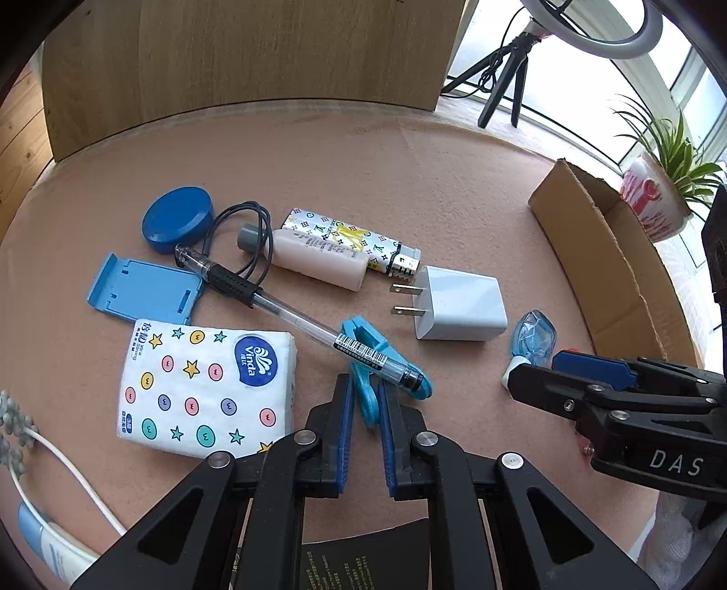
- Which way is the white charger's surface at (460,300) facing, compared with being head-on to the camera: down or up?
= Up
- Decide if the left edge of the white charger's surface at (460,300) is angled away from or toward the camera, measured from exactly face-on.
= Toward the camera
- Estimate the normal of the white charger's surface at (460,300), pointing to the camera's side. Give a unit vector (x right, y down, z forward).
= (0.20, -0.48, -0.85)
